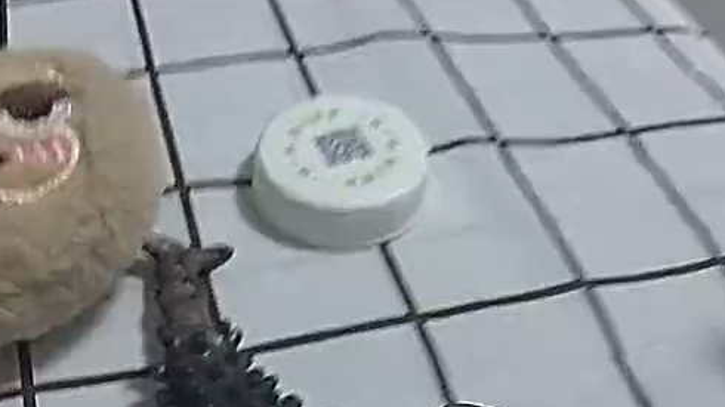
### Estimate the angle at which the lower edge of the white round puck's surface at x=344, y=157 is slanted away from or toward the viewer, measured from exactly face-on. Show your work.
Normal (right, down, forward): (0.07, -0.68, -0.73)
Result: 46° toward

